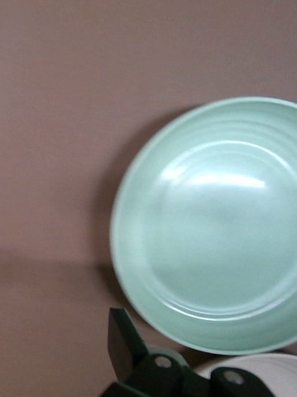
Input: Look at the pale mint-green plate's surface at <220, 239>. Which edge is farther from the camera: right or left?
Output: right
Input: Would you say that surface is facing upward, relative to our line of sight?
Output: no
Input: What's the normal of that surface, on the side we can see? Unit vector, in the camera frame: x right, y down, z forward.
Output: x=0.33, y=0.09, z=-0.94
